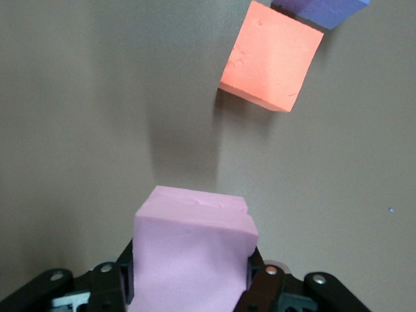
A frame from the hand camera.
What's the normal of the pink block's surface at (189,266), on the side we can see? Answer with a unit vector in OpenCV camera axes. x=0.03, y=0.08, z=-1.00
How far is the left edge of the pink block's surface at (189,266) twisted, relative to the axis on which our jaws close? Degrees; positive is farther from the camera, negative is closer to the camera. -2
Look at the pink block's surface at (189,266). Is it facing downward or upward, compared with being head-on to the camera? Down
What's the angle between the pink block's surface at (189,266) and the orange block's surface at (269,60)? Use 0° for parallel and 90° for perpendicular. 6°
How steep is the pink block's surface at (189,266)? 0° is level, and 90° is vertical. 6°
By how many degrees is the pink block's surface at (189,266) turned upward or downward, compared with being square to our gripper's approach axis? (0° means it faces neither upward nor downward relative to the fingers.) 0°
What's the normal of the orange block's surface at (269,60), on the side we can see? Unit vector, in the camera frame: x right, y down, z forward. x=0.00, y=0.18, z=-0.98
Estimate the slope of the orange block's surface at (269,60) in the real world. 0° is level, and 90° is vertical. 0°
